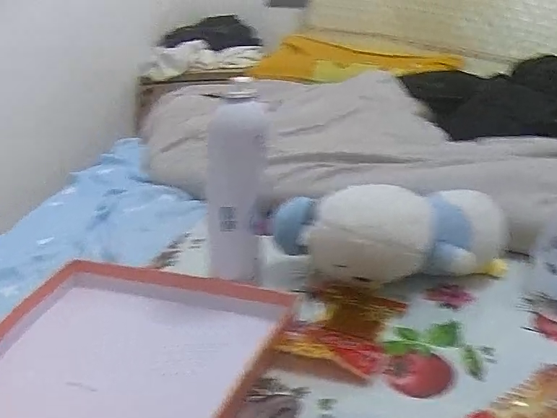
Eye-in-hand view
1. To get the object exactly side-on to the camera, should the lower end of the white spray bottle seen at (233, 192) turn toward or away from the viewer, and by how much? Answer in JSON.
{"turn": "toward", "degrees": 19}
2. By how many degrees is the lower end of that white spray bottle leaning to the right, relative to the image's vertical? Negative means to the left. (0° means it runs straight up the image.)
-4
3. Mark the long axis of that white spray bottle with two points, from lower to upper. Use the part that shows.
(231, 286) and (243, 98)
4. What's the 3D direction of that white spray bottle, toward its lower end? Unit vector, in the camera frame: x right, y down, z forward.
[-0.03, 0.93, 0.36]
